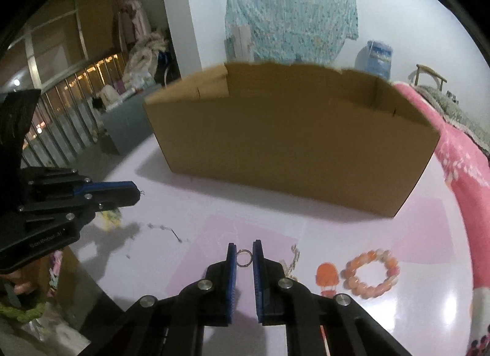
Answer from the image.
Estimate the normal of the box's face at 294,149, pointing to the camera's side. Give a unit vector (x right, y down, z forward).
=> x=-0.37, y=0.69, z=-0.62
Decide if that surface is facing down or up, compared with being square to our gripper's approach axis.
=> Down
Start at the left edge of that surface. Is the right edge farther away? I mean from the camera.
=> No
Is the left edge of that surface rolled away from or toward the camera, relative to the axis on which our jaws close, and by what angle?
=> Away by 22°
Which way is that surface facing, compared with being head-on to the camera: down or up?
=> Down
